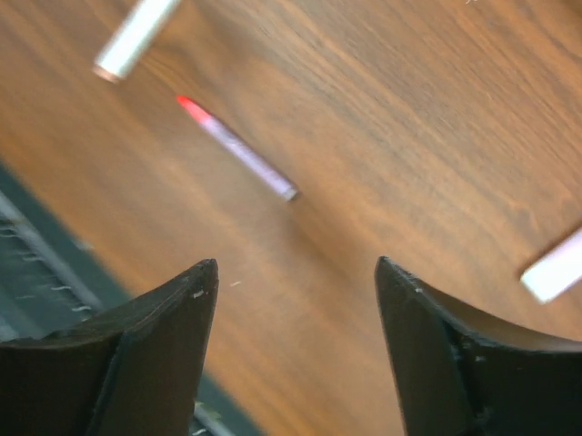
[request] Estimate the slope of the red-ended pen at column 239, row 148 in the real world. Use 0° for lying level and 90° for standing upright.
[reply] 1°
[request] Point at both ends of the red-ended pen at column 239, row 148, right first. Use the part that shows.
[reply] column 295, row 197 and column 177, row 96
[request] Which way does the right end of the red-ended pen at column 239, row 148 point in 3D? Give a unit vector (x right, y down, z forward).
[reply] (0.76, 0.65, -0.04)
